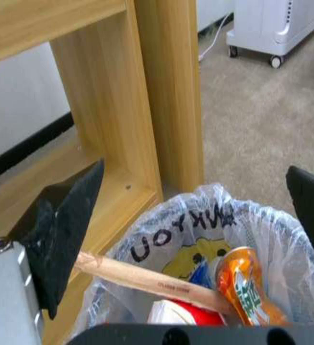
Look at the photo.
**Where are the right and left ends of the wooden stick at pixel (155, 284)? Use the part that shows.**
(235, 306) and (75, 260)

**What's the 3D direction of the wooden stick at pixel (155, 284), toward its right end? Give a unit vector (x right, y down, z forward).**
(0.95, 0.28, 0.12)

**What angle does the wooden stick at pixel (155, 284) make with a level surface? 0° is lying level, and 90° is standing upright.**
29 degrees

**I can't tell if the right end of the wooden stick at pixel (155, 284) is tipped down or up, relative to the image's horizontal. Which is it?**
Down

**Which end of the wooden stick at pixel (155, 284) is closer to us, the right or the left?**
Left

